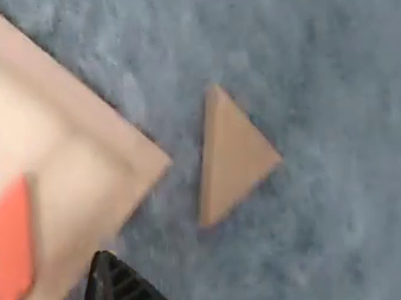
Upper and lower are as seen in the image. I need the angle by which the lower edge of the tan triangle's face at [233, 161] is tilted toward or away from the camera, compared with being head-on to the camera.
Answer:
Away from the camera by 1 degree
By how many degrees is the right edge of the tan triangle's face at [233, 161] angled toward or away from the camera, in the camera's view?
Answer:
Away from the camera by 27 degrees
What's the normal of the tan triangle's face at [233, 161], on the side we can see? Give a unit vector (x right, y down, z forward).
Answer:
(0.41, -0.01, -0.91)
